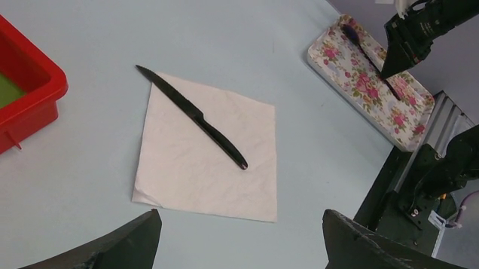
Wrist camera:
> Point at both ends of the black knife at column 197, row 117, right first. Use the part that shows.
column 248, row 166 and column 139, row 62
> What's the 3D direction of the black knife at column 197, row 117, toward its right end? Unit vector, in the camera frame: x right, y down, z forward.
(0.72, 0.68, -0.09)
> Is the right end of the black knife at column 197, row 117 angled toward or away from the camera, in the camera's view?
Toward the camera
